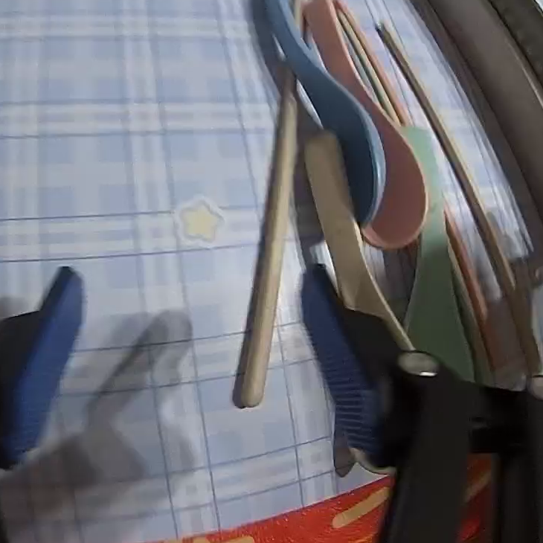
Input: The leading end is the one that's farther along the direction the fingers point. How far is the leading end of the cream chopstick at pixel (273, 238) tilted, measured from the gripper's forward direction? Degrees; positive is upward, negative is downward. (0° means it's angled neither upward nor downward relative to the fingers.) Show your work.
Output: Ends: upper (292, 67); lower (245, 408)
Axis, lower to upper (right, down, forward): (0.13, -0.97, 0.22)
Fingers: (-0.17, -0.48, 0.86)
Result: 50
